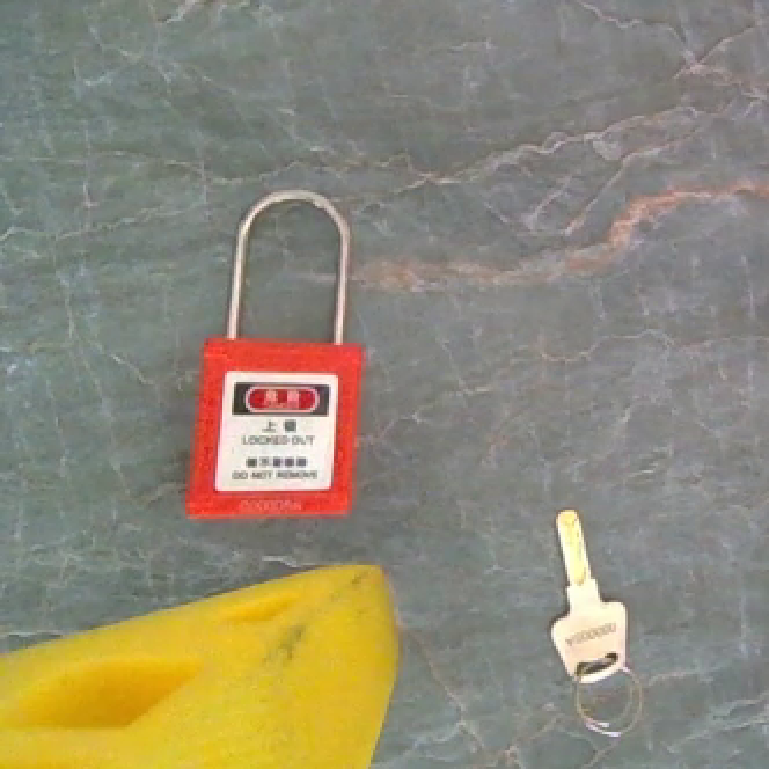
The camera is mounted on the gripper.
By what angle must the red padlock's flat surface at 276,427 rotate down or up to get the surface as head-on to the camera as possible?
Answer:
Turn it up by 2°.
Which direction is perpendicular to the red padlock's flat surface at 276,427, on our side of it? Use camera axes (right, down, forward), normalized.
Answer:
[0.11, -0.01, -0.99]
